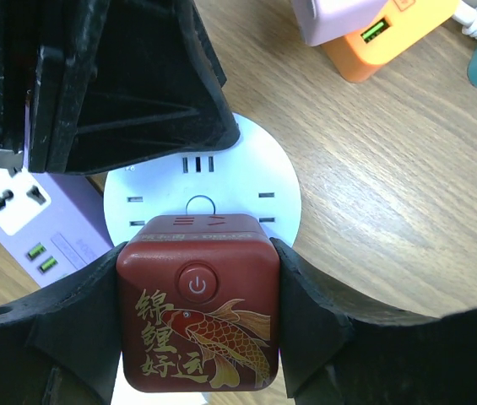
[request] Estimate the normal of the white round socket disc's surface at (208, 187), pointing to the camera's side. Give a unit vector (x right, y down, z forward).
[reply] [0.01, 0.18, -0.98]
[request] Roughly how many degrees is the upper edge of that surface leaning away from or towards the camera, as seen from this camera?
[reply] Towards by 8 degrees
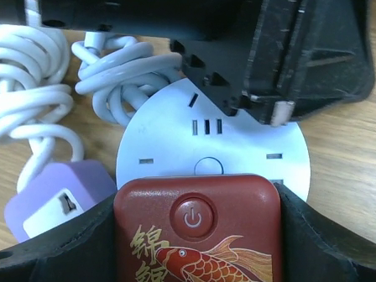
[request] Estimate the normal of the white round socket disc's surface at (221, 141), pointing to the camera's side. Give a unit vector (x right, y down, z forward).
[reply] [-0.07, -0.02, -1.00]
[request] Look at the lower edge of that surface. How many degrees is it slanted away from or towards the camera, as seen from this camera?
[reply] Towards by 1 degree
